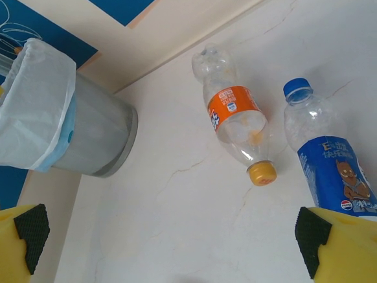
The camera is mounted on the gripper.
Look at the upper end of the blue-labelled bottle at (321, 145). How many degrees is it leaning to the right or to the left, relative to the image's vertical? Left by 24 degrees.
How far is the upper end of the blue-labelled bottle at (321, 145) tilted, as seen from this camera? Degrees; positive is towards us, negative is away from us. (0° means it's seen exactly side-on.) -36
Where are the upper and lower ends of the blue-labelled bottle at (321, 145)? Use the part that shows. (293, 79) and (354, 220)
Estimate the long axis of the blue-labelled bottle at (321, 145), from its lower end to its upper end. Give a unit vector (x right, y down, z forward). x=0.01, y=-0.78, z=0.63
